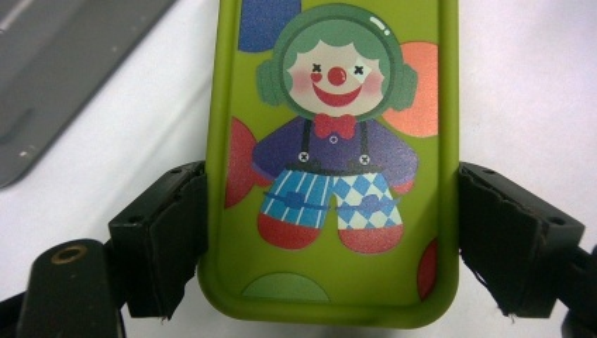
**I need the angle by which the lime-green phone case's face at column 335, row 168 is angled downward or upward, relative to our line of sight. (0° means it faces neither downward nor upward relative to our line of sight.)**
Upward by 6°

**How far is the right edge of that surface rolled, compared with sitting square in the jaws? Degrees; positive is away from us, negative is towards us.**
-5

